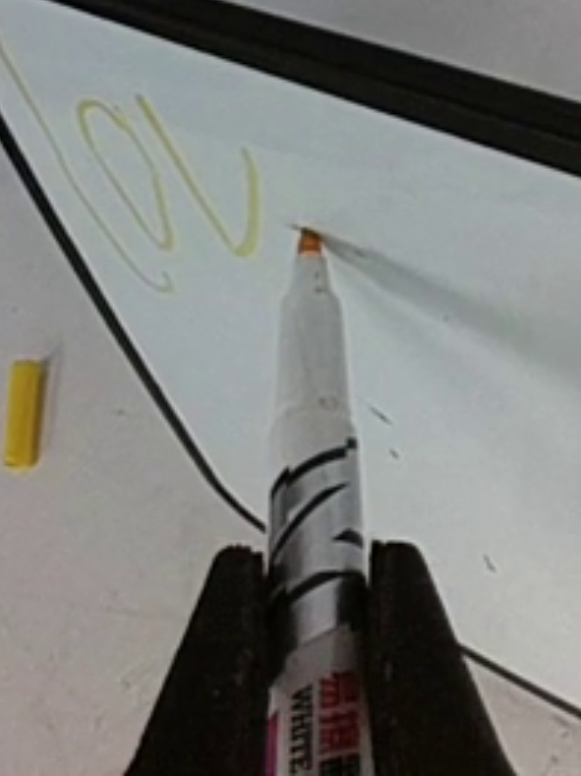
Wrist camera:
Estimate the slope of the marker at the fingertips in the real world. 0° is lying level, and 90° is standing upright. 26°
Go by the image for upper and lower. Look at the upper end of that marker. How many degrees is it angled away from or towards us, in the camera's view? away by 48°
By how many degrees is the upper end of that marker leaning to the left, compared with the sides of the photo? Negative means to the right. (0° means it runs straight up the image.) 1
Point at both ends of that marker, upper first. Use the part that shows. 311,231 and 320,775
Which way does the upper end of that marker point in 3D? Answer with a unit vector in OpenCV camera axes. [0.01, -0.64, 0.77]
